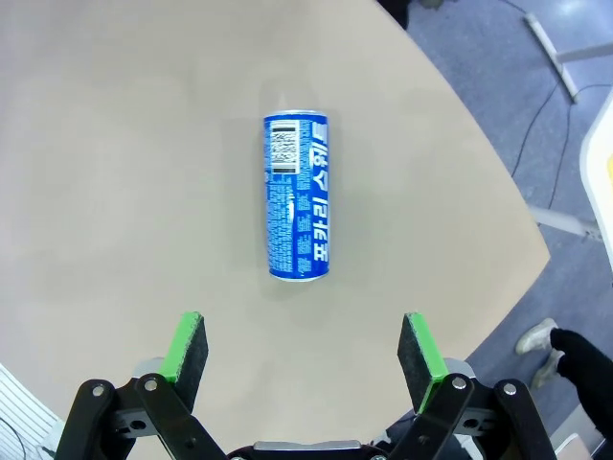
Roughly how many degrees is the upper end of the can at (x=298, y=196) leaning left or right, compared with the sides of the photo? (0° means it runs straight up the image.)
1° left
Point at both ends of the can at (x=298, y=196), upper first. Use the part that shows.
(x=296, y=111) and (x=300, y=281)
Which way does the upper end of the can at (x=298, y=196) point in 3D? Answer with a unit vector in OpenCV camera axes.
x=-0.02, y=-0.98, z=-0.18
